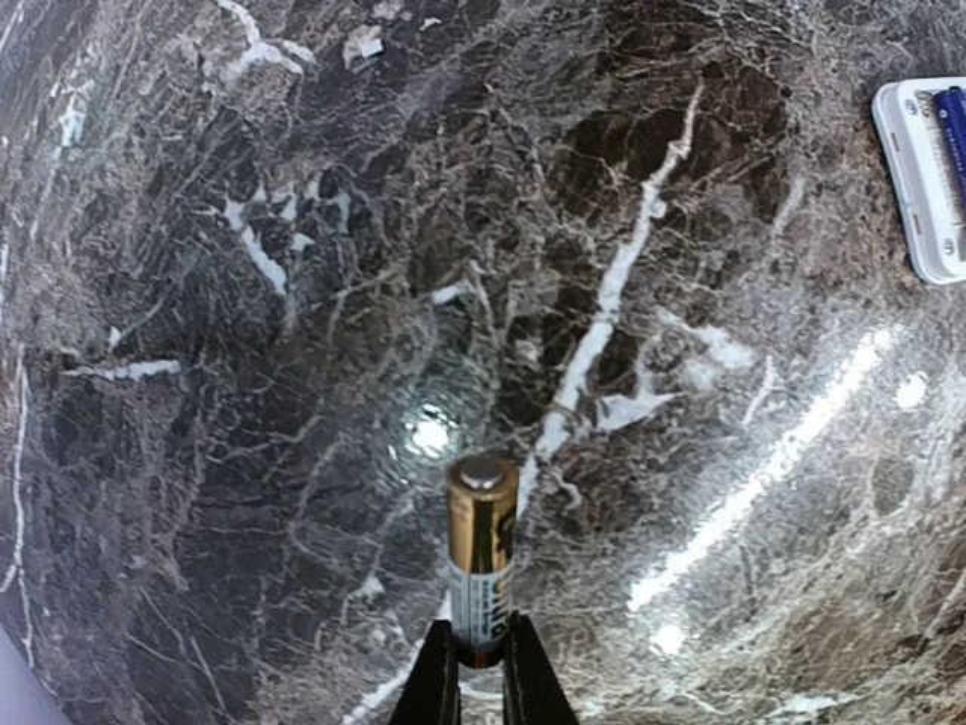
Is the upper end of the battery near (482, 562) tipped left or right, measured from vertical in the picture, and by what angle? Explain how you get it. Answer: Ends: upper (486, 456); lower (477, 668)
Result: Right by 3°.
